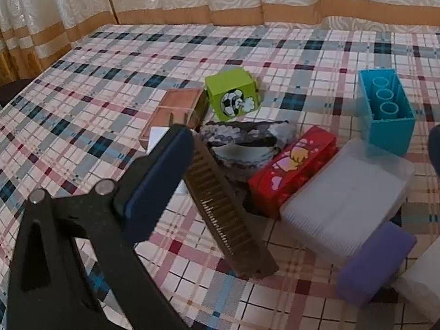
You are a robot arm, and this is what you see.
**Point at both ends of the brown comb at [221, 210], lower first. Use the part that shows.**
[258, 280] and [191, 136]

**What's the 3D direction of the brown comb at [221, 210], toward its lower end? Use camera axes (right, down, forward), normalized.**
(0.33, 0.83, -0.45)

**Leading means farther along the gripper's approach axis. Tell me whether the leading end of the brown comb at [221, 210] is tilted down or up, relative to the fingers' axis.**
up

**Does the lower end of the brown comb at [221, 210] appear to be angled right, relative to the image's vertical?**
yes

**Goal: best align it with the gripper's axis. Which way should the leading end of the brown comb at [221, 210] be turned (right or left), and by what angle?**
turn it 34 degrees right

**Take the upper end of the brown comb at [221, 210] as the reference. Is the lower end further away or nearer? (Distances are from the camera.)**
nearer

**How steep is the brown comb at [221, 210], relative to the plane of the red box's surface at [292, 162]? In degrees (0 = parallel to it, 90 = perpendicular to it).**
12 degrees

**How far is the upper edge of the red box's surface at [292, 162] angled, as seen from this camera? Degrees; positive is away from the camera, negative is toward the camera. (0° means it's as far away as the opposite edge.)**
36

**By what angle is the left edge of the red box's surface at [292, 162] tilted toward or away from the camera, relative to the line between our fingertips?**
0 degrees

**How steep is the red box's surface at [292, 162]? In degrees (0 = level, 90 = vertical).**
3 degrees

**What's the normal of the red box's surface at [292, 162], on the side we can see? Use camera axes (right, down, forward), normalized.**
(-0.20, -0.59, -0.78)

